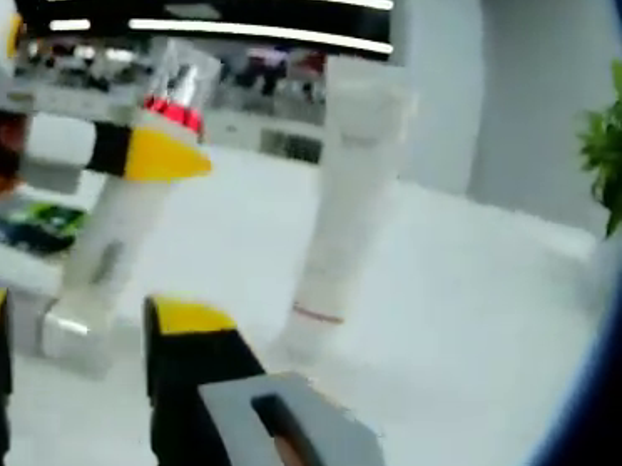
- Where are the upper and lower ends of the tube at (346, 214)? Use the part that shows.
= (361, 58) and (298, 364)
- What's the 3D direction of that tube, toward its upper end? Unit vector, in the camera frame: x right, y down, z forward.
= x=0.19, y=-0.95, z=-0.26
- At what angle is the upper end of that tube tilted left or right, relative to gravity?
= 4° left
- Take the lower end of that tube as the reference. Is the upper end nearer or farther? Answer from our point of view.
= nearer
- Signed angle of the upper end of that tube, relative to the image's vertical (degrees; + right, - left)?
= 12
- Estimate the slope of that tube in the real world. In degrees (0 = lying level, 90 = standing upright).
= 85°
